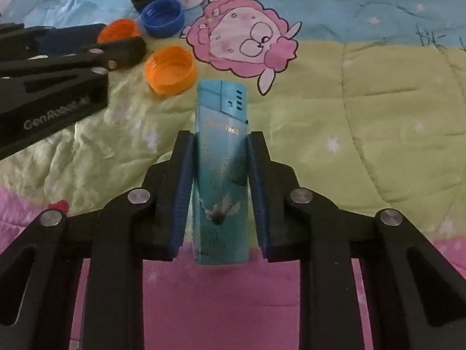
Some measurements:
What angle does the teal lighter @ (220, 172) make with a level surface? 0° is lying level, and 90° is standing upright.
14 degrees.
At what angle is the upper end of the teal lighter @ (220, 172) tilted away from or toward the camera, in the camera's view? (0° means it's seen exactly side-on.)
6 degrees away from the camera.
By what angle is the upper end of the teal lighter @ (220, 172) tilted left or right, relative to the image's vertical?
0 degrees.
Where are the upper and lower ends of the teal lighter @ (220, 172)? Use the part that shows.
(220, 79) and (221, 265)
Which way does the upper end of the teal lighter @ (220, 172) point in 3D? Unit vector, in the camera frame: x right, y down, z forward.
[-0.02, -1.00, 0.08]
